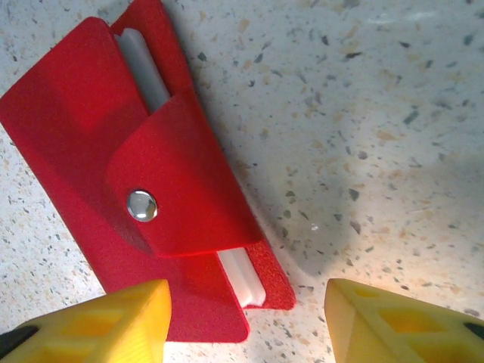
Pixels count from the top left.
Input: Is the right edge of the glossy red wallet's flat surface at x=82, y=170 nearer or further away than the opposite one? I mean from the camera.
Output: nearer
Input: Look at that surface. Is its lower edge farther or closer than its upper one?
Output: farther
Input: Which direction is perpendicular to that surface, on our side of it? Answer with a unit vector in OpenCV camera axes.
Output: [-0.39, 0.36, -0.85]
